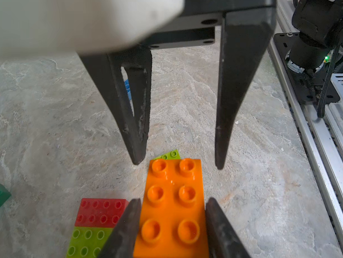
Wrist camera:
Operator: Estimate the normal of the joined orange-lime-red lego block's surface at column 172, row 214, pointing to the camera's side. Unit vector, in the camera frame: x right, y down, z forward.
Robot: (0.00, -0.64, -0.77)
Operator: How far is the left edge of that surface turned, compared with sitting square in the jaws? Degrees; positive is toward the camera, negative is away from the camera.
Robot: 1
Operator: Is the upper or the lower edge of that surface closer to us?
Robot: The lower edge.
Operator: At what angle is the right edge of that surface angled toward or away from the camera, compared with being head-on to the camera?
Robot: 1° away from the camera.
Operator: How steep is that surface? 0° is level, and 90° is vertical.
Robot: 12°.
